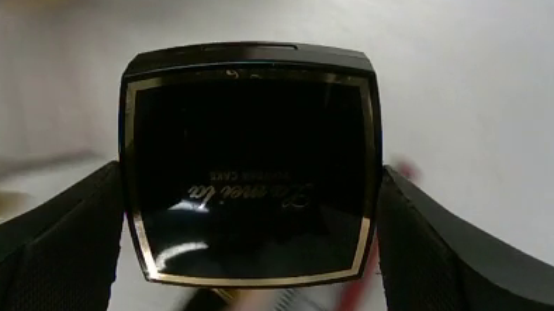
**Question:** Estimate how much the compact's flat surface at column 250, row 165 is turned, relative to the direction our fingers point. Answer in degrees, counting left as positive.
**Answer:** 1

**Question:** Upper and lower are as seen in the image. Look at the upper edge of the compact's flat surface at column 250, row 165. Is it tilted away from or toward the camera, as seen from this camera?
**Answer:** toward

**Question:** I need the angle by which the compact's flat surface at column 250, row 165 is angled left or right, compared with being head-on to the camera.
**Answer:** left by 3 degrees

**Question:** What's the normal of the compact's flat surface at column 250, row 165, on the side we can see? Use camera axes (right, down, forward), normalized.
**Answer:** x=-0.01, y=0.36, z=-0.93

